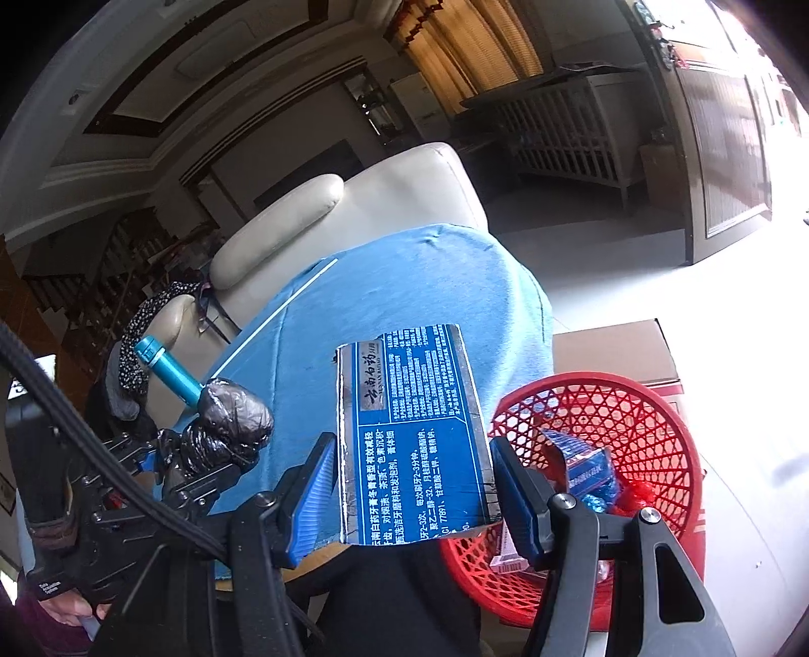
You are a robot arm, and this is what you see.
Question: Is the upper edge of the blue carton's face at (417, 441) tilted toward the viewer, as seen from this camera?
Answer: No

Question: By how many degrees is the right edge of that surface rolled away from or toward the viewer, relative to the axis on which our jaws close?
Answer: 4° toward the viewer

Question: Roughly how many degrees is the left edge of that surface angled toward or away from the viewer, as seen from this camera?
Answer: 2° away from the viewer

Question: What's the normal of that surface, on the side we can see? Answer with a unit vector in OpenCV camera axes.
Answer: [-0.07, -0.64, -0.76]

